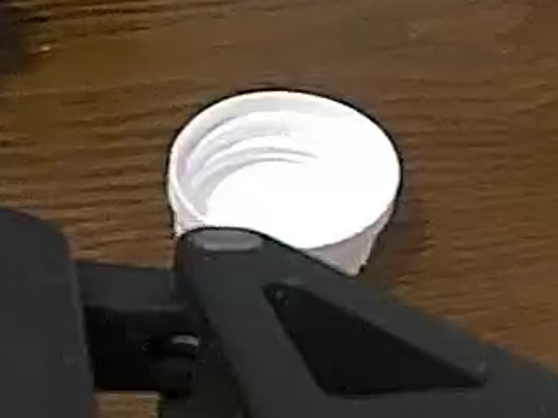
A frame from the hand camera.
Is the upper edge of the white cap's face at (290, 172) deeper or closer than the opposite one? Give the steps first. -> Normal (right, down, forward): x=0.05, y=-0.71, z=-0.70
Result: deeper
